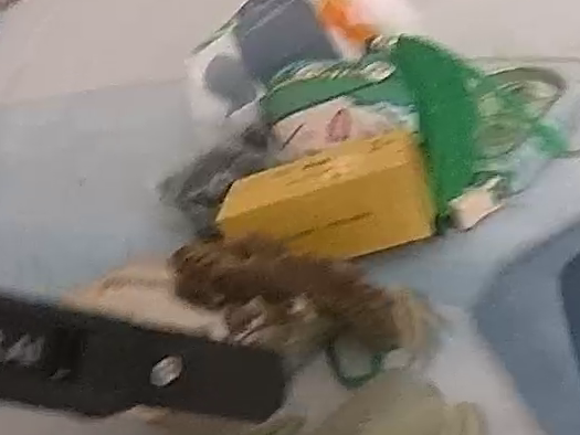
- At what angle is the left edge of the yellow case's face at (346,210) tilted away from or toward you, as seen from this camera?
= 6° away
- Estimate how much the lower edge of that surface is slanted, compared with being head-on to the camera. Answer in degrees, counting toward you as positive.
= -27
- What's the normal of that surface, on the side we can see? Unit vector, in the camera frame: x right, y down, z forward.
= [-0.15, 0.47, -0.87]
